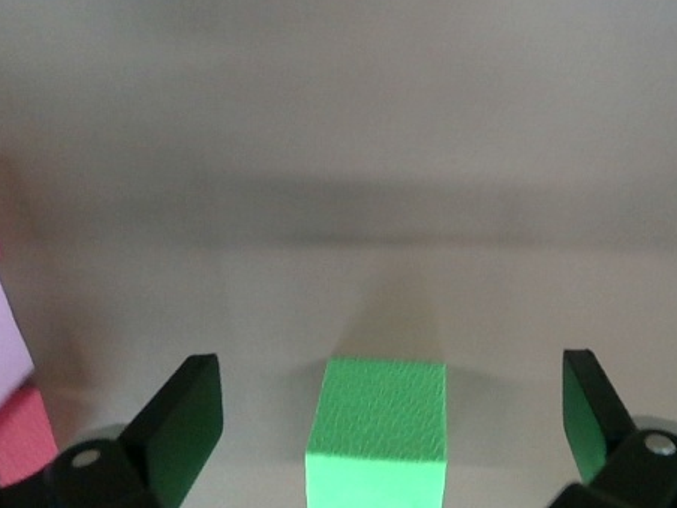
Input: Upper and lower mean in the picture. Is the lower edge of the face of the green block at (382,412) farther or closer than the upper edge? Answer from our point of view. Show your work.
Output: Normal (right, down, forward): [-0.02, -0.85, -0.53]
Result: Closer.
